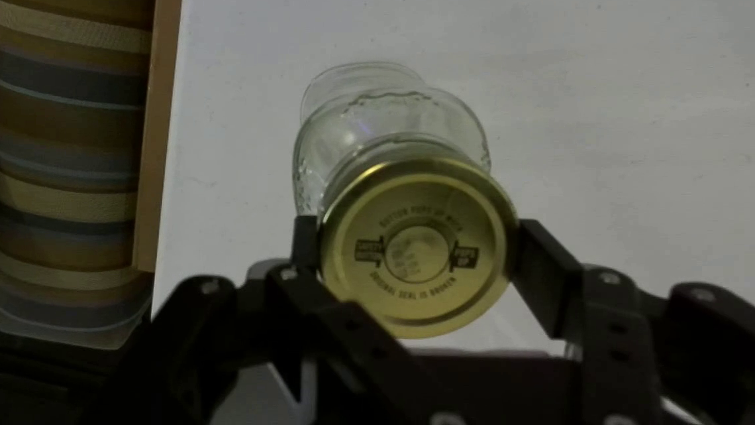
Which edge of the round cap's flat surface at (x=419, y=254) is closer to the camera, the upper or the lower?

Upper.

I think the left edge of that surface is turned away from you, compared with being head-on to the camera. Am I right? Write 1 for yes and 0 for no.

0

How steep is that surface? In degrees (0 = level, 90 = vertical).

4°.

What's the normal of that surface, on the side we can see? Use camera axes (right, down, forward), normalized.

x=0.12, y=0.33, z=-0.93

